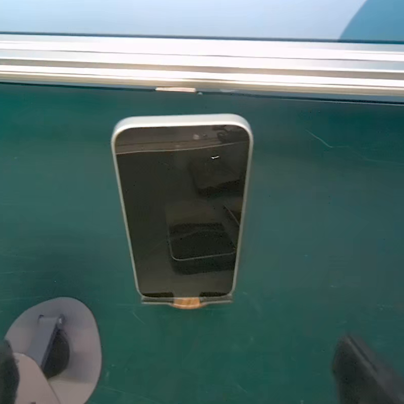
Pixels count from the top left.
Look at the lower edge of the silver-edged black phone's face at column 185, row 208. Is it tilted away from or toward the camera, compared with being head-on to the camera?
Away

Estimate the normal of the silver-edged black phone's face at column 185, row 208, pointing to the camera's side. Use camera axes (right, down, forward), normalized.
x=0.04, y=0.70, z=-0.71

